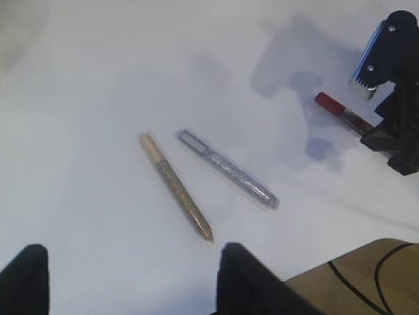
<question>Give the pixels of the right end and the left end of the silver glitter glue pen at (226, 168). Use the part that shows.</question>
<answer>(278, 206) and (178, 132)</answer>
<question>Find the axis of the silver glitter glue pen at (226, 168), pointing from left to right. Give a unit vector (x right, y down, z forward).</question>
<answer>x=0.79, y=0.60, z=0.14</answer>
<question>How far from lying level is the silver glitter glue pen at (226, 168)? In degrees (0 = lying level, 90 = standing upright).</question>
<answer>2 degrees.</answer>
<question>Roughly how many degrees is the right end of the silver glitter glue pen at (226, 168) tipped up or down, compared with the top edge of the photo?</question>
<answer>Down by 37 degrees.</answer>
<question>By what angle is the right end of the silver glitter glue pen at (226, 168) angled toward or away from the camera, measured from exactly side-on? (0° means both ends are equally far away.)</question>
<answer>Away by 11 degrees.</answer>
